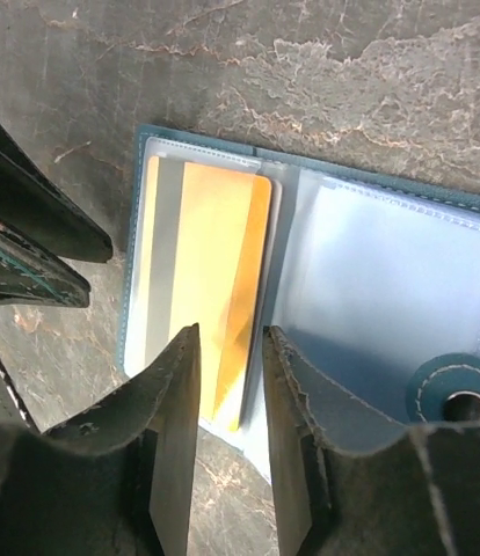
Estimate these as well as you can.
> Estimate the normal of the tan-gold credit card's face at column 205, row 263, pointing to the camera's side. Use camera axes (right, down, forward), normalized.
(-0.67, 0.10, -0.73)
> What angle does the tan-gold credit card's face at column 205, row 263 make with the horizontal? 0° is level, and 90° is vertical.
0 deg.
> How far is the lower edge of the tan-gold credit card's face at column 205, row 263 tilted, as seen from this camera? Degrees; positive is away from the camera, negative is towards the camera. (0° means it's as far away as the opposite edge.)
7
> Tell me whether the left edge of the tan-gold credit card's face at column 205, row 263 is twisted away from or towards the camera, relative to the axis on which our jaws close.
Away.
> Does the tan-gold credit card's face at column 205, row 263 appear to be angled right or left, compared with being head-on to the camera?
Left.
